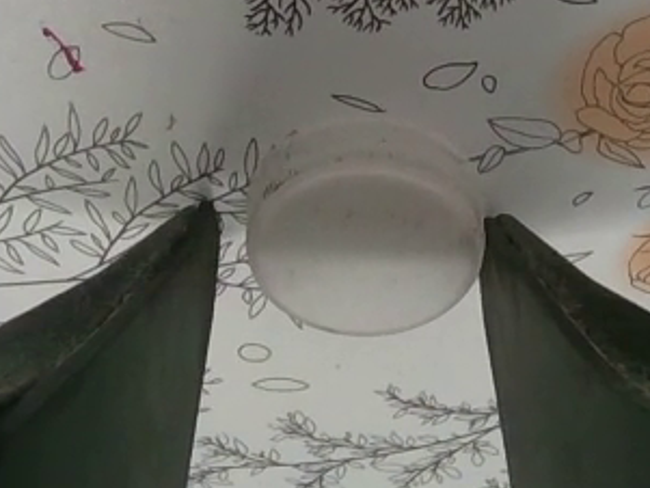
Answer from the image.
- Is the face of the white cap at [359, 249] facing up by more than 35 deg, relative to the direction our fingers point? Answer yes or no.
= no
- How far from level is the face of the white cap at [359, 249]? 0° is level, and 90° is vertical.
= 6 deg
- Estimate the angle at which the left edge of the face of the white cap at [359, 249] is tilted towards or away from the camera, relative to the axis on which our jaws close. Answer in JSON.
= {"direction": "towards", "degrees": 2}
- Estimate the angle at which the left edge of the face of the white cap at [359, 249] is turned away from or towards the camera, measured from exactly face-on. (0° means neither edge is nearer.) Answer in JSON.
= {"direction": "towards", "degrees": 3}
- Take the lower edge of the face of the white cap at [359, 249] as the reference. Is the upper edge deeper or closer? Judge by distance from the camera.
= closer
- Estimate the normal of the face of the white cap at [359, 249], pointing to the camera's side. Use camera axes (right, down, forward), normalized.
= x=0.01, y=0.62, z=-0.78
